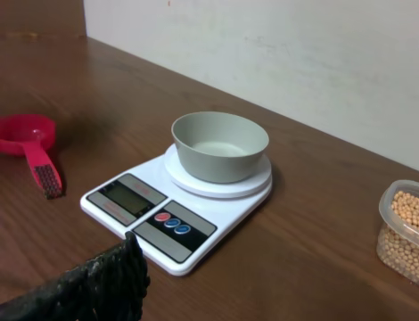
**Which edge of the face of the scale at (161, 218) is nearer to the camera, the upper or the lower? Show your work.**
Normal (right, down, forward): x=-0.01, y=-0.79, z=-0.61
Result: The lower edge.

